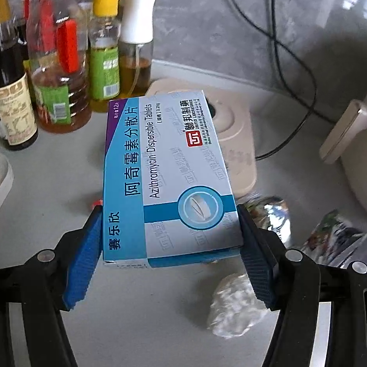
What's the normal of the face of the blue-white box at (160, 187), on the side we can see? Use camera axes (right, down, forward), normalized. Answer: x=0.01, y=-0.47, z=-0.88
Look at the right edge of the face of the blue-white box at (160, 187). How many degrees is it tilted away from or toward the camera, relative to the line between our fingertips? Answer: 3 deg toward the camera
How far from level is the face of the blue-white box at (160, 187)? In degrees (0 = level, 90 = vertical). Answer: 14 deg
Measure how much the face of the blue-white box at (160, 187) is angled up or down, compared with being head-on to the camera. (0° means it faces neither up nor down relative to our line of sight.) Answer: 27 deg up
